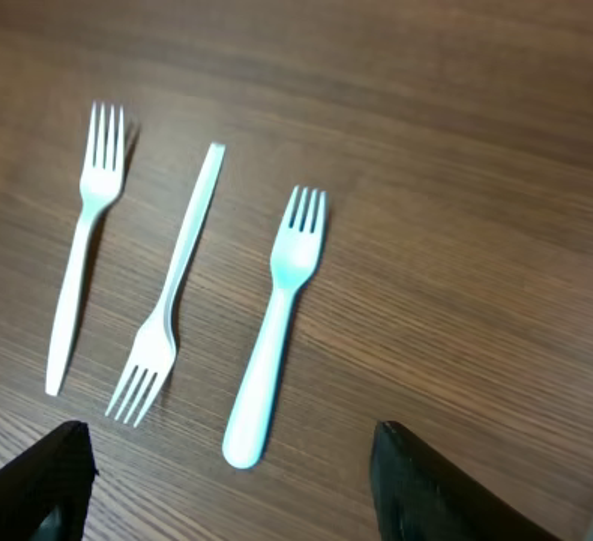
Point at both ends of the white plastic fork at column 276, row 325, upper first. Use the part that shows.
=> column 313, row 189 and column 237, row 467
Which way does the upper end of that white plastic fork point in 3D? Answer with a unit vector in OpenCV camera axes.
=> x=0.26, y=-0.96, z=0.03
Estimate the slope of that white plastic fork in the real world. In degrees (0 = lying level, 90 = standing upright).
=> 0 deg
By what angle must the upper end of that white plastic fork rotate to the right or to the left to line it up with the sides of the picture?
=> Turn it left by 15 deg
